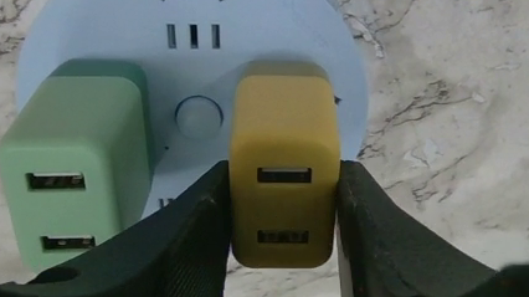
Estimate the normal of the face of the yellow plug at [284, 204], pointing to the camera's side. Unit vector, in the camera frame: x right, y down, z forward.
(-0.05, 0.47, -0.88)

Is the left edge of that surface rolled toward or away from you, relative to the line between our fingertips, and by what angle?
toward by 1 deg

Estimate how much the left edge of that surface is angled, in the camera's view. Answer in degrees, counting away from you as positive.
1

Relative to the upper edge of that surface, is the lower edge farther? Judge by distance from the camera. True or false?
true

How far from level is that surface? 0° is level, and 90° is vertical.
6 deg

